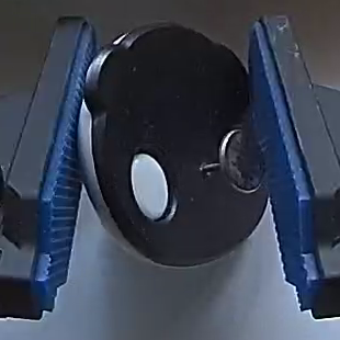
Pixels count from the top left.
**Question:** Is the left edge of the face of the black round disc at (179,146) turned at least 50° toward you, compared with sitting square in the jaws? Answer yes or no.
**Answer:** no

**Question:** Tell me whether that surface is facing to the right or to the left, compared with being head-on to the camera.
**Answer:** right

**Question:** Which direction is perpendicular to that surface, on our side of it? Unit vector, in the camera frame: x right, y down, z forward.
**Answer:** [0.60, 0.01, -0.80]

